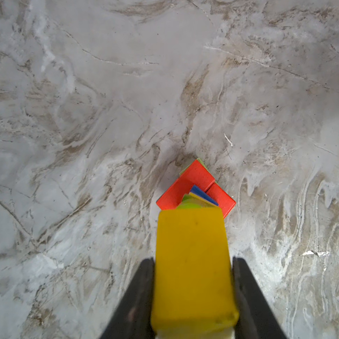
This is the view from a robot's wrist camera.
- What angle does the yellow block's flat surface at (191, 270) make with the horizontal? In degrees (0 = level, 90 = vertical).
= 43 degrees
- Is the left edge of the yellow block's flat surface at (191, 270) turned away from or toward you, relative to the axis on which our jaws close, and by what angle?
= 1 degree away from me
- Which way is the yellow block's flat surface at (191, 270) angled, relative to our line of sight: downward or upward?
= upward
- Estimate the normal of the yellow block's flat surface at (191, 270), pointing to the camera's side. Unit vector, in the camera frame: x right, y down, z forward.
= x=-0.09, y=-0.69, z=-0.72
